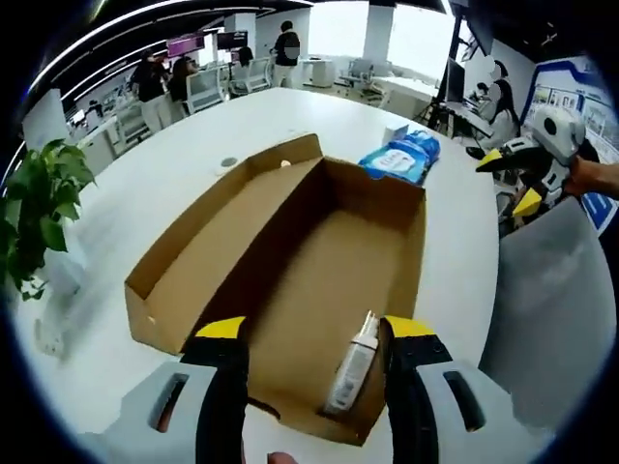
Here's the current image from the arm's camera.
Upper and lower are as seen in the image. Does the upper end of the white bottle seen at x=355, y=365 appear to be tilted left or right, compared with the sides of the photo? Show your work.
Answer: Ends: upper x=374, y=312; lower x=332, y=415
Result: Right.
